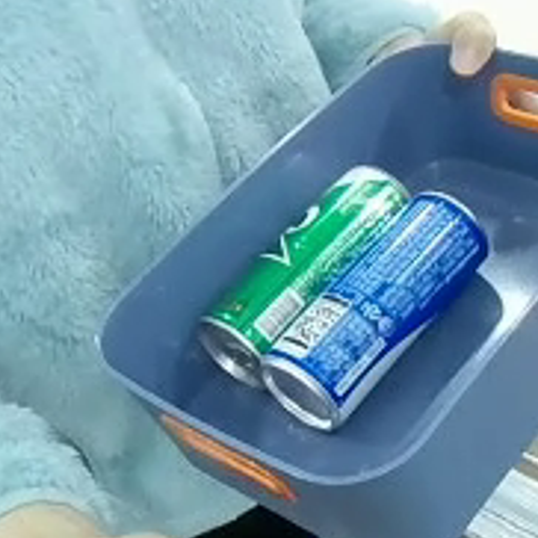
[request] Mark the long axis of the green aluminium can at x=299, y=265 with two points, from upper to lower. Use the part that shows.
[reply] x=391, y=175 and x=211, y=358
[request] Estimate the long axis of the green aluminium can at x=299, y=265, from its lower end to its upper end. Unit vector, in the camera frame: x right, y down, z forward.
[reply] [0.65, -0.67, 0.36]
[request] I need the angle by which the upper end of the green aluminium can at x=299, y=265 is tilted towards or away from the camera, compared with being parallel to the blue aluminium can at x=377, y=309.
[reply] Towards by 2°.
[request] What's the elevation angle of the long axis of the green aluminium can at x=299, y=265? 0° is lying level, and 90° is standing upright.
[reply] 2°.
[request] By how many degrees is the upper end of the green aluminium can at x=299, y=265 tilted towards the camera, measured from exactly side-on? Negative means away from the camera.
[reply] -23
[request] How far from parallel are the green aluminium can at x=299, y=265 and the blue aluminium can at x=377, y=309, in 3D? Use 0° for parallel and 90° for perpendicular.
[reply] 2°.
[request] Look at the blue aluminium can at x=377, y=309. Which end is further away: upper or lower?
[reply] Upper.
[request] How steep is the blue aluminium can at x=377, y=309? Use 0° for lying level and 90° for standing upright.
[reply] 0°.
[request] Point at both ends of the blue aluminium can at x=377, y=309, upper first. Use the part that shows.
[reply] x=469, y=211 and x=288, y=410
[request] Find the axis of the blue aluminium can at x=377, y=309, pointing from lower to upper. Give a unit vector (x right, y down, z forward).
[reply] [0.63, -0.66, 0.40]
